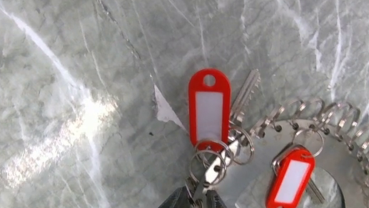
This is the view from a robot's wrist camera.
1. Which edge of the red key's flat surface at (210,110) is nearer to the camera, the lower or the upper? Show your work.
Normal (right, down, forward): (-0.04, 0.39, -0.92)
Result: Upper
